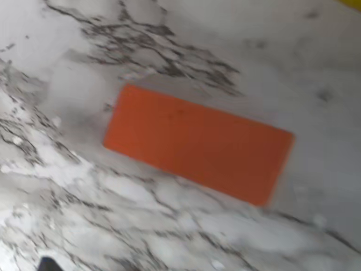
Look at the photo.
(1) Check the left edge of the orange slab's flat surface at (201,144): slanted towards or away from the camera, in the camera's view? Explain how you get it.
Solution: Normal (right, down, forward): [0.23, 0.03, -0.97]
Result: towards the camera
